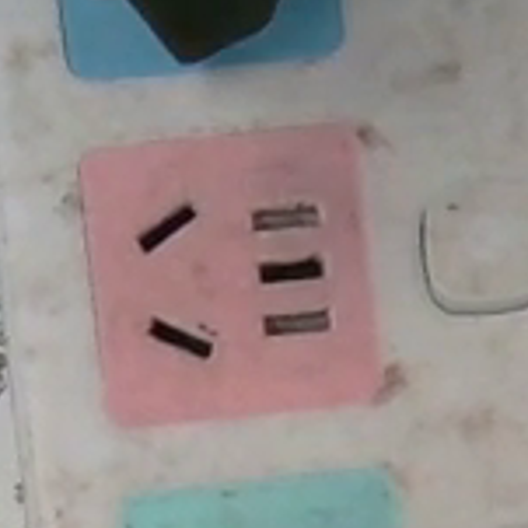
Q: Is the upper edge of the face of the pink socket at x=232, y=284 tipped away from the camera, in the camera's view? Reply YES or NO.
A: YES
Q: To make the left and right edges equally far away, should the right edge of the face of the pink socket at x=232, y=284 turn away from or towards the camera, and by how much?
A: turn it 6° away from the camera
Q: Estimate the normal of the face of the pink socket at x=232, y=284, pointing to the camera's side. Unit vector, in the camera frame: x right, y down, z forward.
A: (-0.07, -0.32, -0.95)
